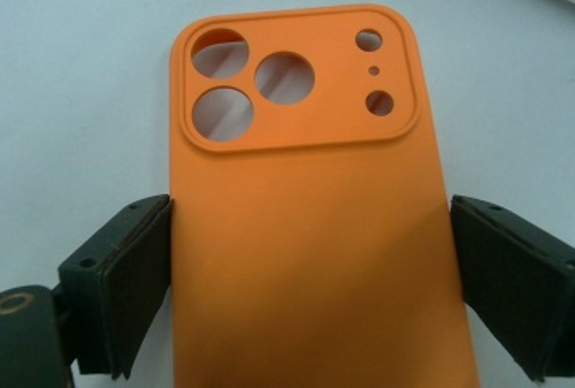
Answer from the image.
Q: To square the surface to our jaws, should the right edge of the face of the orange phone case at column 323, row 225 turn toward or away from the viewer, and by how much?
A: turn it away from the viewer by 1 degree
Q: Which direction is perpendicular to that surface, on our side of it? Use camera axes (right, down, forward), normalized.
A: [0.02, -0.15, -0.99]
